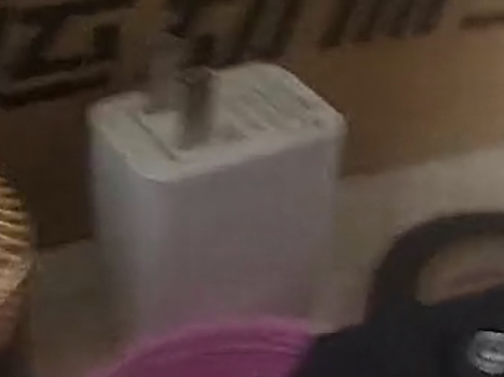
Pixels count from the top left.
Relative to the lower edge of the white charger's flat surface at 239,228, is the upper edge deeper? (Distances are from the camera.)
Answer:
no
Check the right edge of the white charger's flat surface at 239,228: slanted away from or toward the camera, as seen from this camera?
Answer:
away
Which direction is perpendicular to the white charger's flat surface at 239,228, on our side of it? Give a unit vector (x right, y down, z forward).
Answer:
(0.50, 0.52, -0.69)
